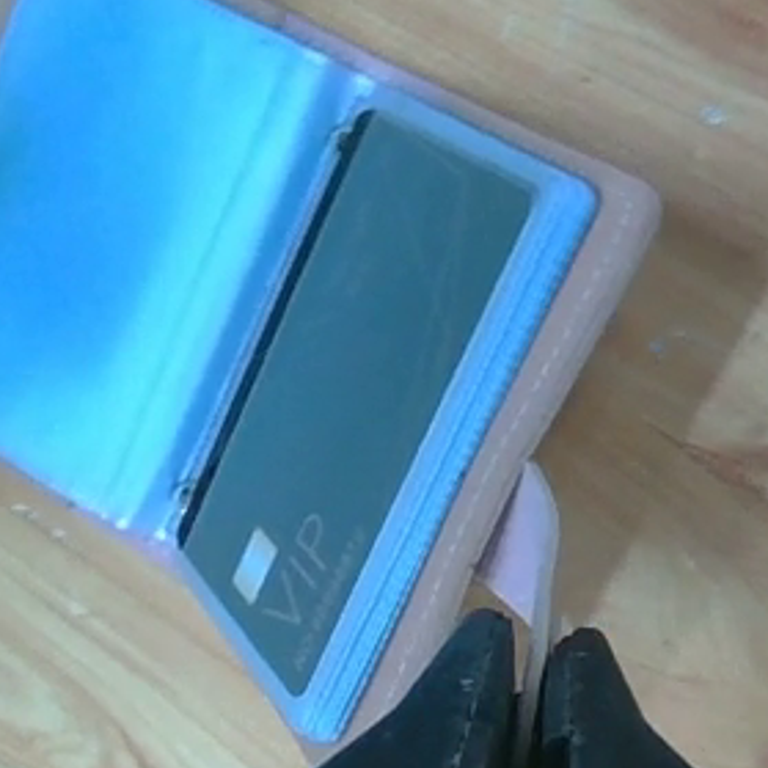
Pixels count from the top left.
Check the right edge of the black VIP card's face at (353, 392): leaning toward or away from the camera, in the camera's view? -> toward
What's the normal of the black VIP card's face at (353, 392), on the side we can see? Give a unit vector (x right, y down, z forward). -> (-0.77, -0.23, -0.60)
